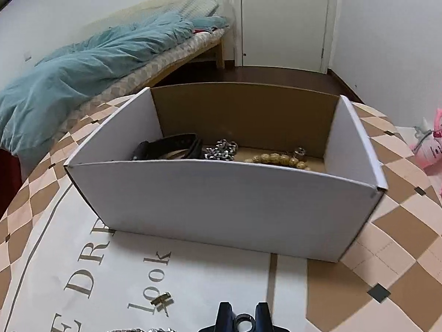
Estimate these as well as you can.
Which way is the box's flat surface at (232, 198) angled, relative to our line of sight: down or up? Down
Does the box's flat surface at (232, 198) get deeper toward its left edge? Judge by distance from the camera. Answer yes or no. Yes
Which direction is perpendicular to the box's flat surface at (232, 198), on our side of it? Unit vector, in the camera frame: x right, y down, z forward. x=-0.23, y=0.63, z=-0.74
